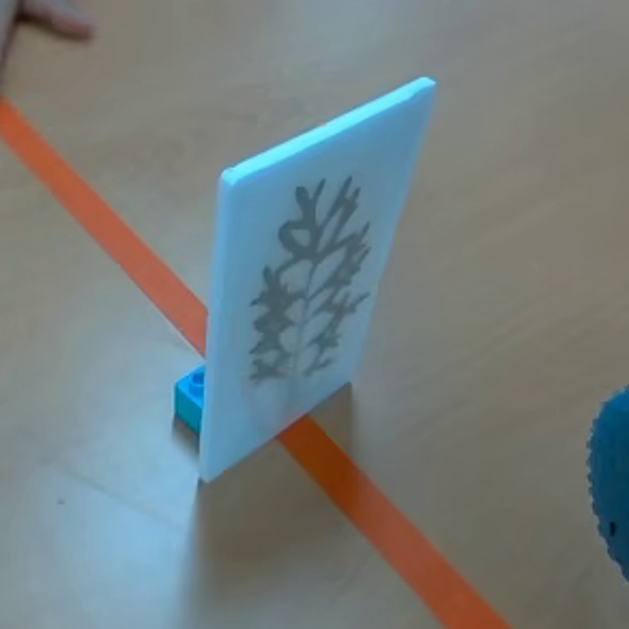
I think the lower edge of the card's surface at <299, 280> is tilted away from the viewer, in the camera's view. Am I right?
Yes.

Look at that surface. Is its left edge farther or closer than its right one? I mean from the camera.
Closer.

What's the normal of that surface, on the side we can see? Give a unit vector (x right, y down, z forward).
x=0.69, y=0.57, z=-0.44

